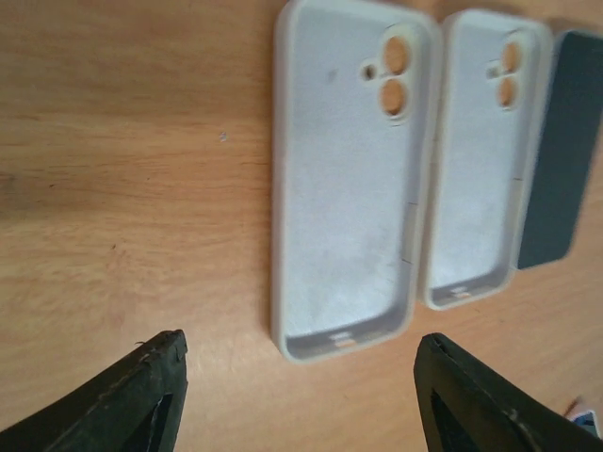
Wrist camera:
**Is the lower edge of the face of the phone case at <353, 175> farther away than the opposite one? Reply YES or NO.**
YES

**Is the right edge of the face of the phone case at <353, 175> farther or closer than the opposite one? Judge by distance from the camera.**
Farther.

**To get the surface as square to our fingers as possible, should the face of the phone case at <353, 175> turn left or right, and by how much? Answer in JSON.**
{"turn": "left", "degrees": 30}

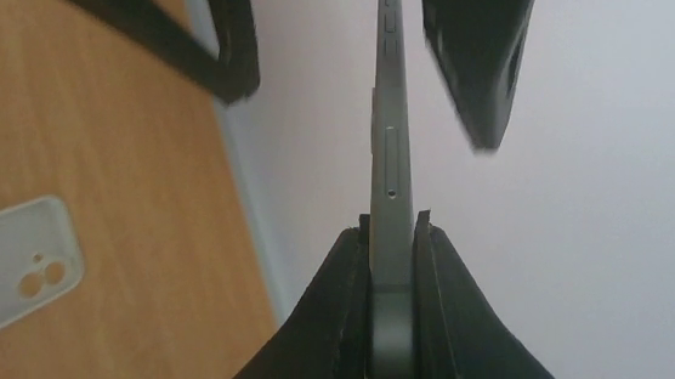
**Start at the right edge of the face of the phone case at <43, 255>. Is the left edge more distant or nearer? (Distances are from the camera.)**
Nearer.

